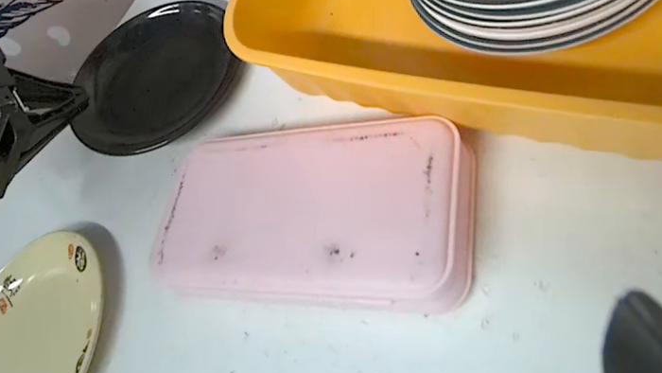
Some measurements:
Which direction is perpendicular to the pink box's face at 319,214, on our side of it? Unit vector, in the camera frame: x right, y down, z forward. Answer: (-0.49, -0.42, -0.76)
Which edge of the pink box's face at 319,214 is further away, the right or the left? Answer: Left.
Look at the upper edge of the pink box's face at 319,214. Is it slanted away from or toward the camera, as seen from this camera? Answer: Away.
